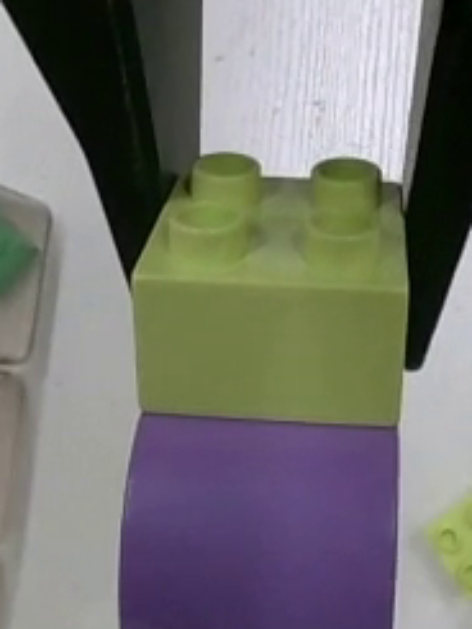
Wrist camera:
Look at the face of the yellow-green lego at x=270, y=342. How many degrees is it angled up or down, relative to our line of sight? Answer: Down by 32 deg
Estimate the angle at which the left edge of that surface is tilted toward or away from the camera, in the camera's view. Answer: Away from the camera by 5 deg
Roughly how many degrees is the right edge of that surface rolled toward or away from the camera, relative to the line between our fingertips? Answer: Toward the camera by 3 deg
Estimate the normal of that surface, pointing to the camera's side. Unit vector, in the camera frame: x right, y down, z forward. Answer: x=-0.11, y=0.51, z=-0.86
